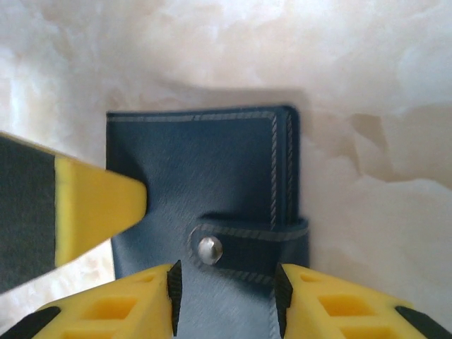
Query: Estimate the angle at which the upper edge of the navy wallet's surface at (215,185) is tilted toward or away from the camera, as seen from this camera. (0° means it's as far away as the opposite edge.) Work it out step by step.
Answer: Normal (right, down, forward): (-0.47, 0.03, -0.88)
Result: 6 degrees toward.
